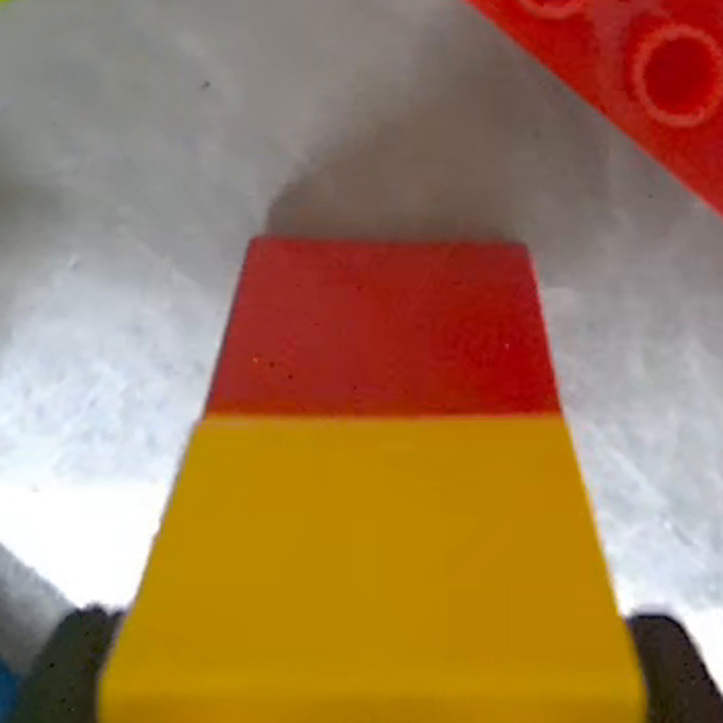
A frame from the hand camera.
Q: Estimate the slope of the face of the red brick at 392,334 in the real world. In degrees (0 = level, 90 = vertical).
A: 86°
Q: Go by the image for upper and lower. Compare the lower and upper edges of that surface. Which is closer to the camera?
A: lower
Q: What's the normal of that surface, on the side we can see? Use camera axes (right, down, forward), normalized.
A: (0.00, -0.92, -0.40)
